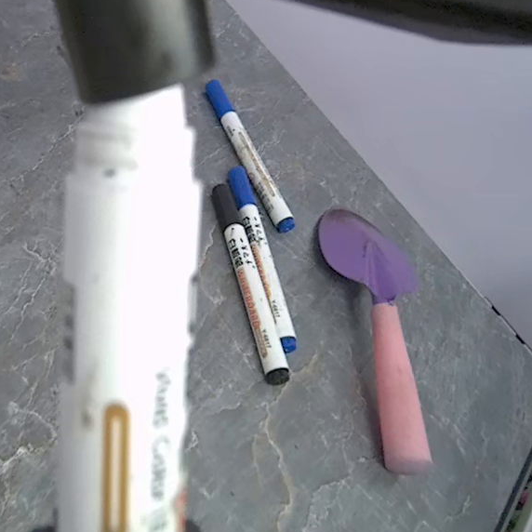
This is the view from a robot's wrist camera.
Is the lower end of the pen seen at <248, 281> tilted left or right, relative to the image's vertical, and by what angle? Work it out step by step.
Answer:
Ends: lower <279, 384>; upper <218, 183>
Result: 17° right.
